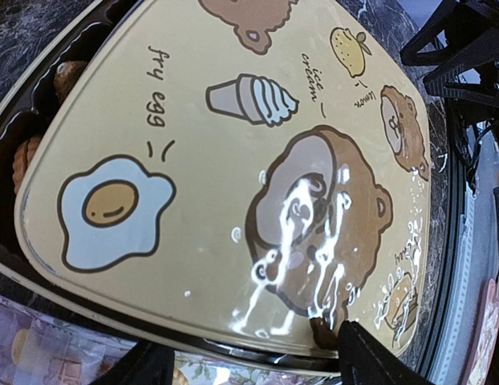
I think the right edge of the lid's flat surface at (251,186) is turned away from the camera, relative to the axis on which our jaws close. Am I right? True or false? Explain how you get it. Normal (right, down, forward): [0.47, -0.15, -0.87]
Line between the fingertips: [1.00, -0.02, -0.02]
Result: True.
